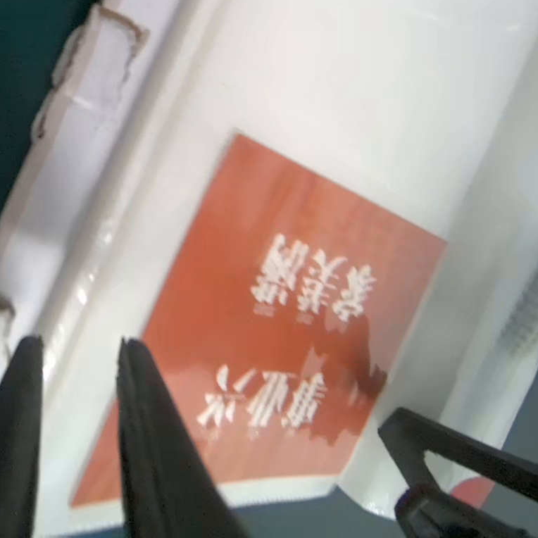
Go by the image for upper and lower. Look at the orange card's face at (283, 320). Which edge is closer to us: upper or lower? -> upper
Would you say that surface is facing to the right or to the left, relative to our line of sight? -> right
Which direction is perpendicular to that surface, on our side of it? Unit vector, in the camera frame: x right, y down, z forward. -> [0.70, 0.48, -0.53]
